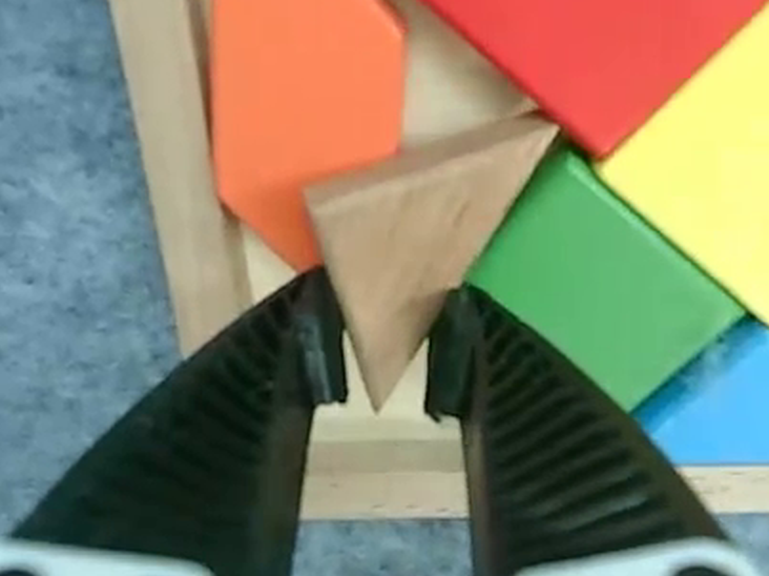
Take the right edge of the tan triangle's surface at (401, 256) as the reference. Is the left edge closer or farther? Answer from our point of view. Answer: closer
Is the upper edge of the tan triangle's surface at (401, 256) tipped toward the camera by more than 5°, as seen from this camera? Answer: yes
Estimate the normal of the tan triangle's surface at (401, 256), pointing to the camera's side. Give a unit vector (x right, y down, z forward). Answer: x=0.27, y=0.43, z=-0.86
